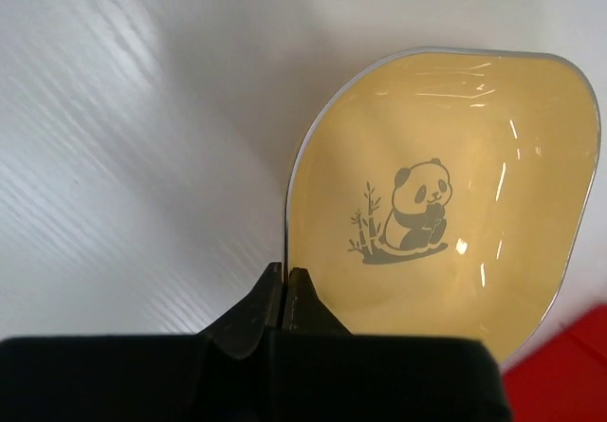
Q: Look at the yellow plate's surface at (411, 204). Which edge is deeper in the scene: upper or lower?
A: The lower edge
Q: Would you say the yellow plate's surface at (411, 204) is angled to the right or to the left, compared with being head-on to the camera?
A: To the right
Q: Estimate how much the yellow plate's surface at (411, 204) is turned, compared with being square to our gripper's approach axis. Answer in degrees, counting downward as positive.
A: -35
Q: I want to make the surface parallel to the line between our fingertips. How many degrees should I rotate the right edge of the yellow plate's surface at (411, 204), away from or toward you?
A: Turn it toward me by 14°
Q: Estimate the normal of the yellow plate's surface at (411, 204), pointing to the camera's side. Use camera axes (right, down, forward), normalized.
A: [0.23, 0.20, -0.95]
